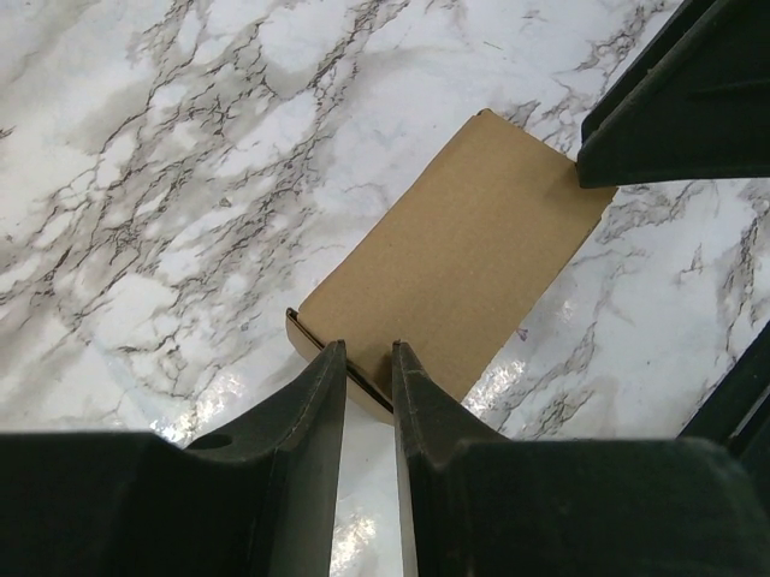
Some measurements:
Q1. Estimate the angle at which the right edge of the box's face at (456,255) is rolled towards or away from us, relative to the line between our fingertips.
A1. away by 4°

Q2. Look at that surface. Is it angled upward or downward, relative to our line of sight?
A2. up

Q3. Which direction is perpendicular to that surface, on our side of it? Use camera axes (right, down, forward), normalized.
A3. x=0.05, y=-0.25, z=-0.97

